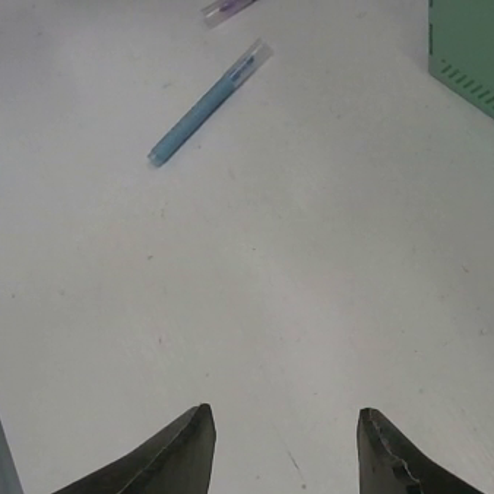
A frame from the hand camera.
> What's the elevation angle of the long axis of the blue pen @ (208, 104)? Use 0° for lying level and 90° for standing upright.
3 degrees
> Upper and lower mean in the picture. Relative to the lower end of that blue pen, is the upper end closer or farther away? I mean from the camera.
Farther away
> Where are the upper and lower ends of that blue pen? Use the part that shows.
(266, 44) and (152, 162)
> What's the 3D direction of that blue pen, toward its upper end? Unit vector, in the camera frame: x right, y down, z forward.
(0.65, -0.72, 0.25)
